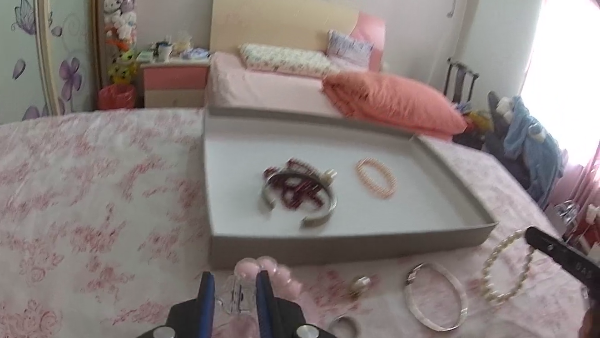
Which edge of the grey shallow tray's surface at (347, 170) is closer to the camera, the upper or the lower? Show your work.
Normal (right, down, forward): x=0.25, y=-0.81, z=-0.54
Result: lower

